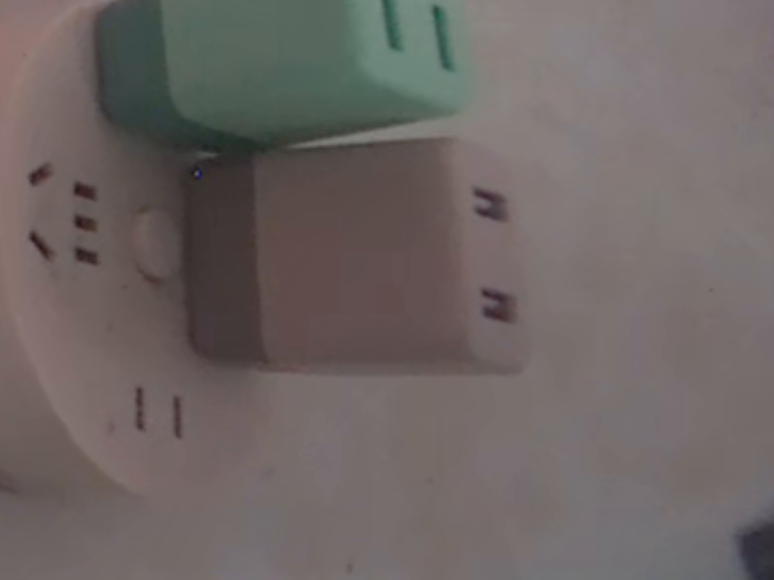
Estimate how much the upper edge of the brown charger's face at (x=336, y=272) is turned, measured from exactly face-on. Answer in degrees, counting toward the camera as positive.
-3
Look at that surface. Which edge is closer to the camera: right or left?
right
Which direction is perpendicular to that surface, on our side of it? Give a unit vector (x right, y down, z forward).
x=-0.41, y=-0.05, z=-0.91
